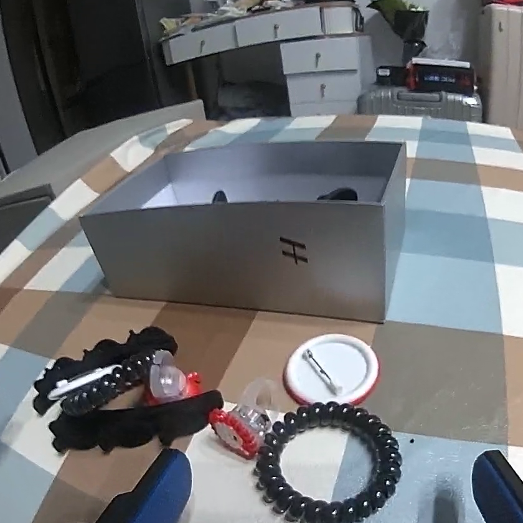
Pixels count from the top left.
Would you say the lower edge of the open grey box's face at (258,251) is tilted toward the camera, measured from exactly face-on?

nope

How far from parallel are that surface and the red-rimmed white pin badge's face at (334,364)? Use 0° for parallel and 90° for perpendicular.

89 degrees

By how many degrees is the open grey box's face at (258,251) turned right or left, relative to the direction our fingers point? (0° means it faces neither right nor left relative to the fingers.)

left by 16 degrees

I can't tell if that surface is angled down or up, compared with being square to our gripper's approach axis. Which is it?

down

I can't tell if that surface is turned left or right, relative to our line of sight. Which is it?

left

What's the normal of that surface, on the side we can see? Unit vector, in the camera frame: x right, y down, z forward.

x=-0.38, y=0.55, z=-0.74

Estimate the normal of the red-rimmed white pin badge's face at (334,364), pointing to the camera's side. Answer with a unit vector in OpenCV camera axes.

x=-0.20, y=-0.82, z=-0.54

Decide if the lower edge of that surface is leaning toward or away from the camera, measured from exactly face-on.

toward the camera

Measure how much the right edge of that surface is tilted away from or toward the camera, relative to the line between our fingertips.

toward the camera by 5 degrees

